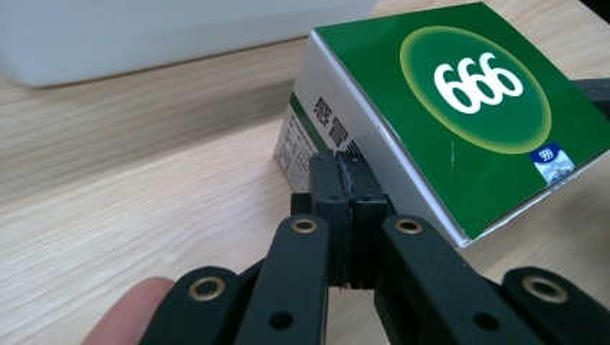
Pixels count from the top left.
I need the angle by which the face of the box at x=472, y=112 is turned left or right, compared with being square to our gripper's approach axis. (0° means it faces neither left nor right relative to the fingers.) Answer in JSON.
{"direction": "right", "degrees": 13}

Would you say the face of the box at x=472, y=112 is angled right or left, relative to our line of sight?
Right

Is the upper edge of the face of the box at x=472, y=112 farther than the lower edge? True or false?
True

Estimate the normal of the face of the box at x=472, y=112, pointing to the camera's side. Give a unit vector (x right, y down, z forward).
x=0.17, y=-0.44, z=-0.88

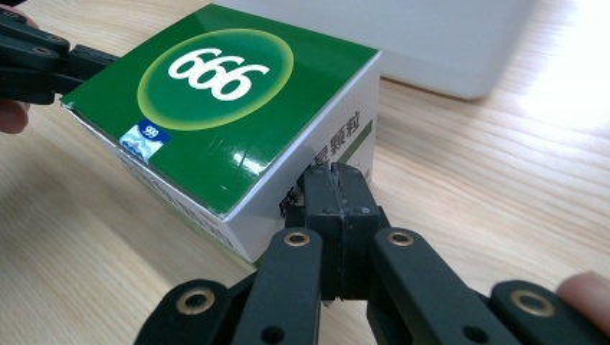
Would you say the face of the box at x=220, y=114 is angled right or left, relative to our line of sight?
Left

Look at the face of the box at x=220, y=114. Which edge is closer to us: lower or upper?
The lower edge

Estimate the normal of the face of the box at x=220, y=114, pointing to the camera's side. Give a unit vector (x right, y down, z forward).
x=-0.10, y=-0.55, z=-0.83

